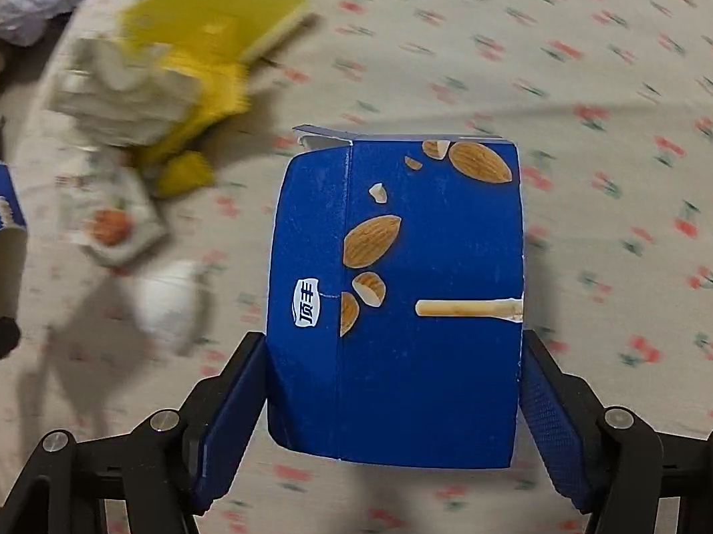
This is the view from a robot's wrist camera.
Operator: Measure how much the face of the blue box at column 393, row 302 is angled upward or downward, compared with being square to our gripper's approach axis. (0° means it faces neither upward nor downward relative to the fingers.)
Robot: 26 degrees upward
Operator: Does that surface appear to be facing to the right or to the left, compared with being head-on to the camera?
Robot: To the left
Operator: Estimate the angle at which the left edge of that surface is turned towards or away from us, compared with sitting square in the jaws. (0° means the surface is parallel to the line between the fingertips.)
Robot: 9 degrees away from us
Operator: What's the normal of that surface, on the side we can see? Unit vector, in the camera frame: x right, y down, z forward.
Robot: x=-0.23, y=-0.10, z=-0.97
